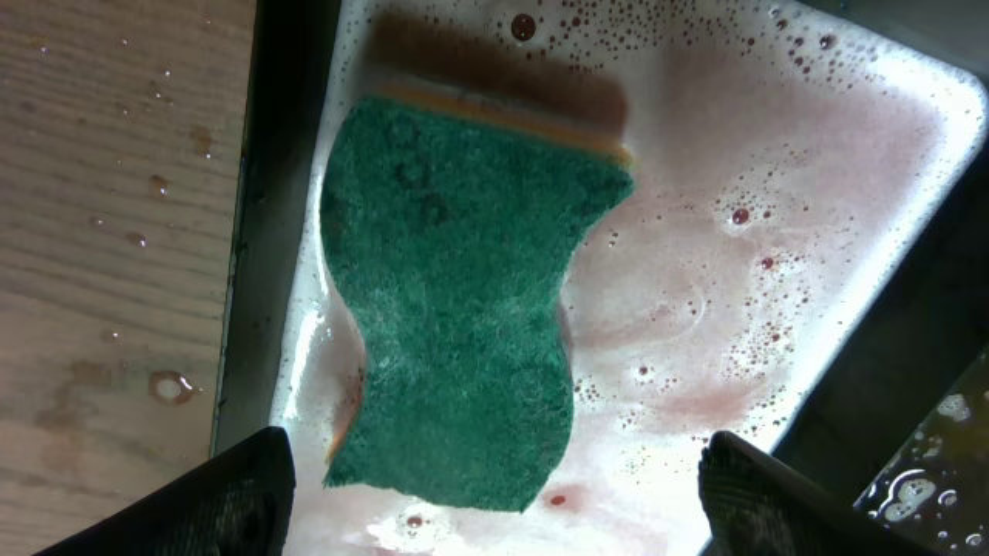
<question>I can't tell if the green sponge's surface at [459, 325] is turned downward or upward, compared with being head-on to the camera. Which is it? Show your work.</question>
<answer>Normal (right, down, forward): (-0.01, 0.41, -0.91)
Result: down</answer>
